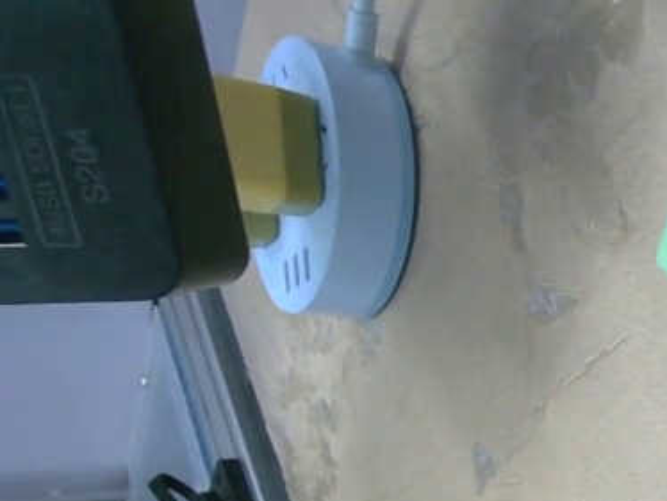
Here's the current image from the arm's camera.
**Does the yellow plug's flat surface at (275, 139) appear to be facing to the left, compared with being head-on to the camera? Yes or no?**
no

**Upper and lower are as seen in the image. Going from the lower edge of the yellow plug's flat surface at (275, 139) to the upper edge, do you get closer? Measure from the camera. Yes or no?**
no

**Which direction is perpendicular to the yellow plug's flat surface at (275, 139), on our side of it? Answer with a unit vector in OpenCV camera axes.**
x=0.28, y=-0.19, z=-0.94

